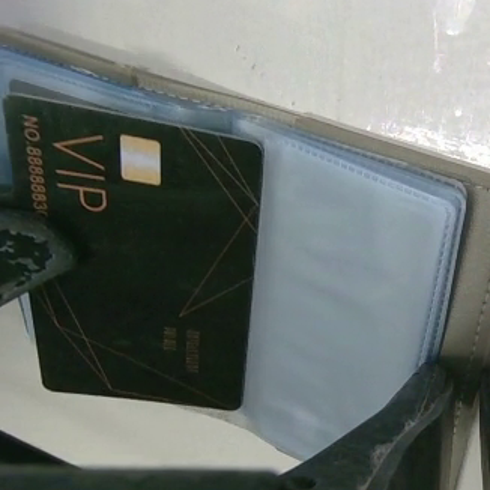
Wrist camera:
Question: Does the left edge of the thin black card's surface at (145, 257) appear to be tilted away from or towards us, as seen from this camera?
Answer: Away.

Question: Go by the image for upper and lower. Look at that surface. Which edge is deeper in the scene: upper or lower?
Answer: Lower.

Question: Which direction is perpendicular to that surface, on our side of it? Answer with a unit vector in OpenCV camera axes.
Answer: (-0.21, 0.39, -0.90)

